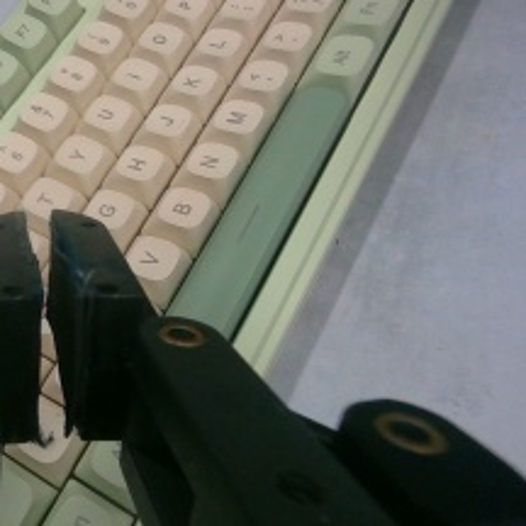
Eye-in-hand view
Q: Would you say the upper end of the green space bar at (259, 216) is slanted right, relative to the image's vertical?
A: Yes
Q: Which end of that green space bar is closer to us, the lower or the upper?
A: Lower
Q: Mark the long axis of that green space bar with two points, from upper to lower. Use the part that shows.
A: (330, 87) and (198, 328)
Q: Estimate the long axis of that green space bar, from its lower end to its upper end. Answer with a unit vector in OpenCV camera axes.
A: x=0.37, y=-0.77, z=0.51
